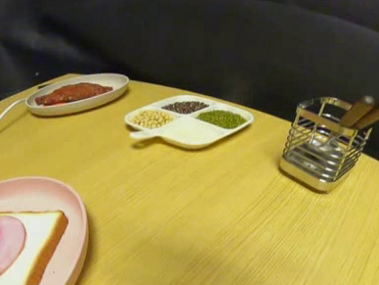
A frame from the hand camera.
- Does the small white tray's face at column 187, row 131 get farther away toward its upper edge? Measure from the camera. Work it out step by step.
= Normal (right, down, forward): (0.05, -0.87, -0.48)
Result: yes
